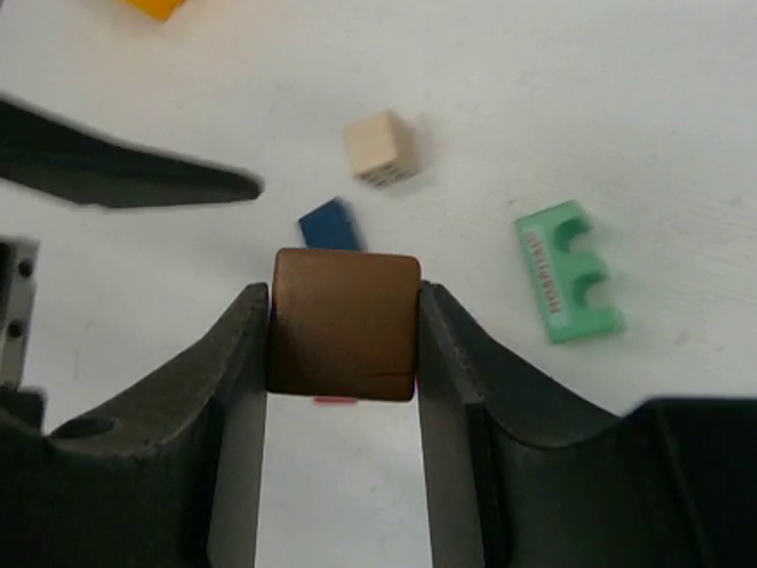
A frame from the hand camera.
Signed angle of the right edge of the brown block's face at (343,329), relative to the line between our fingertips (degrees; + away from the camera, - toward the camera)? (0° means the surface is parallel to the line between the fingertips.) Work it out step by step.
Normal (right, down, forward): x=0.06, y=-0.07, z=-1.00
Line between the fingertips: x=1.00, y=0.00, z=0.03
Result: 2
